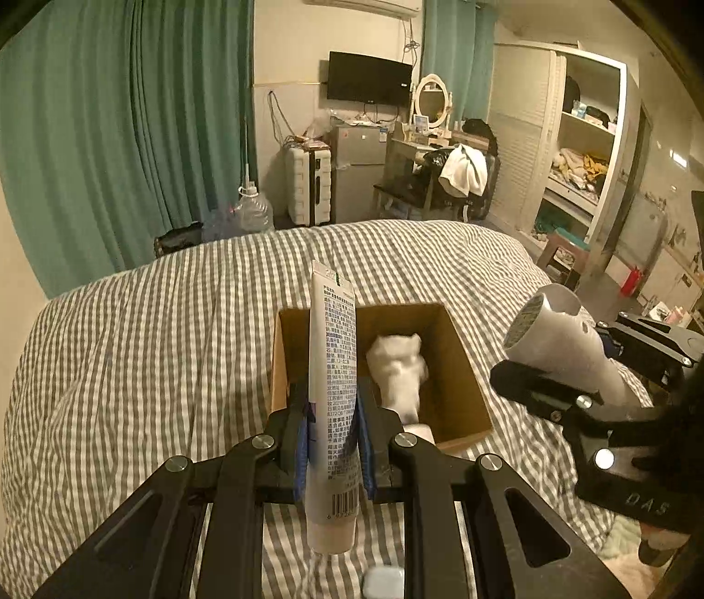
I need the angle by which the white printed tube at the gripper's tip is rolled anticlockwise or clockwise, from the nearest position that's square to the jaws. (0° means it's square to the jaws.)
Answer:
Clockwise by 1°
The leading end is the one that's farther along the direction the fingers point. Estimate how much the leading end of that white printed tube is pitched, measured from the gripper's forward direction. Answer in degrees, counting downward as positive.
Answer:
-59
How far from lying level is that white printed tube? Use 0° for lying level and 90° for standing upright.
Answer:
26°
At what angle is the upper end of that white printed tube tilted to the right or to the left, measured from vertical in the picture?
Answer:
To the right by 1°
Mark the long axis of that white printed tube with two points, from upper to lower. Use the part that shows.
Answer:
<334, 261> and <331, 553>
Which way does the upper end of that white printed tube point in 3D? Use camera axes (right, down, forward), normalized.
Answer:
(-0.01, -0.95, 0.32)
